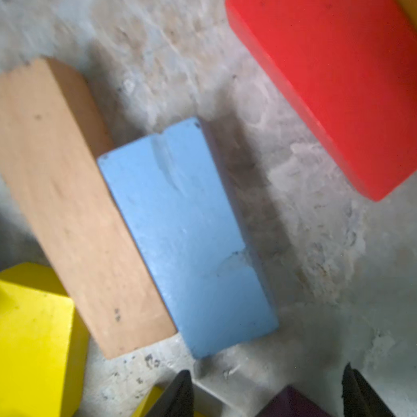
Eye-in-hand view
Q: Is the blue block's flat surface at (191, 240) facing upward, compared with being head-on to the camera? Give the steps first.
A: Normal (right, down, forward): x=-0.17, y=0.19, z=-0.97
Result: No.
